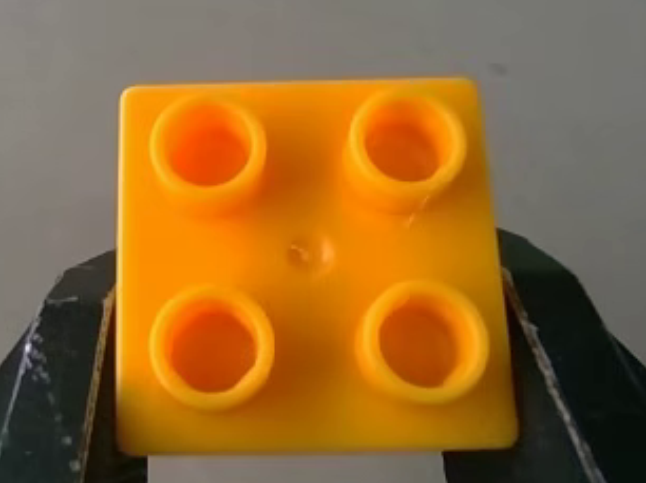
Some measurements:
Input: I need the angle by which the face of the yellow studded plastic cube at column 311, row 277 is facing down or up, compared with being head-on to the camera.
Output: up by 12 deg
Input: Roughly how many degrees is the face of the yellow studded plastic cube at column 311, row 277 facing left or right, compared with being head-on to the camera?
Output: right by 5 deg
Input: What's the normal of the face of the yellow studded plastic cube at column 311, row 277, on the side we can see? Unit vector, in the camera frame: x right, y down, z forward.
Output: (0.10, -0.25, -0.96)
